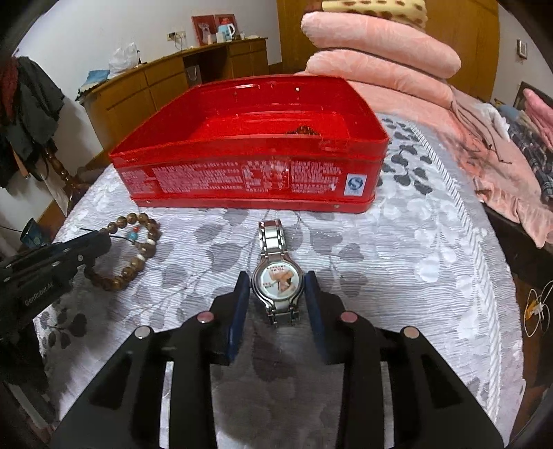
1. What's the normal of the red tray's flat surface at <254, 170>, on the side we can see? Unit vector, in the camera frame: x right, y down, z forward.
(-0.11, 0.76, -0.64)
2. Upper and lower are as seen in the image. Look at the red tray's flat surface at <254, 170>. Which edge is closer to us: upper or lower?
the upper edge
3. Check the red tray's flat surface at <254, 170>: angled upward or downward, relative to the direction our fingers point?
downward
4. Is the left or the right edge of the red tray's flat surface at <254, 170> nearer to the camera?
the right edge
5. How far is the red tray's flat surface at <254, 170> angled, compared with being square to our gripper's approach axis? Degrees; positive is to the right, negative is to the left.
-8
